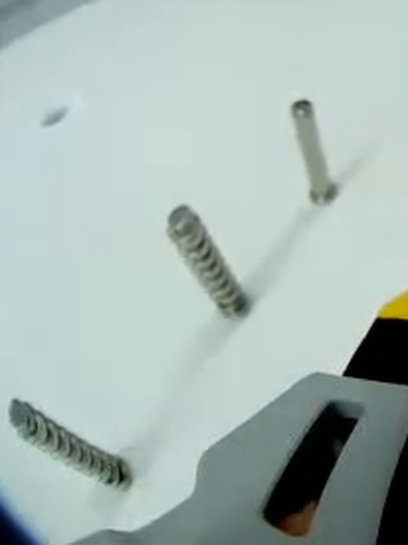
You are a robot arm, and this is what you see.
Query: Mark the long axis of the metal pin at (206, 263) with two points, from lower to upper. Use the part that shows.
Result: (242, 315) and (175, 209)
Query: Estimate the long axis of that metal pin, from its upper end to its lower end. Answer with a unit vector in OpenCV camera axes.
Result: x=0.40, y=0.61, z=0.68
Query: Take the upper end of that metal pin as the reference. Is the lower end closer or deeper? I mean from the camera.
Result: Deeper
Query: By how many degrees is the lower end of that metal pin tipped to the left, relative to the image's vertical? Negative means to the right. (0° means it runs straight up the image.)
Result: -32
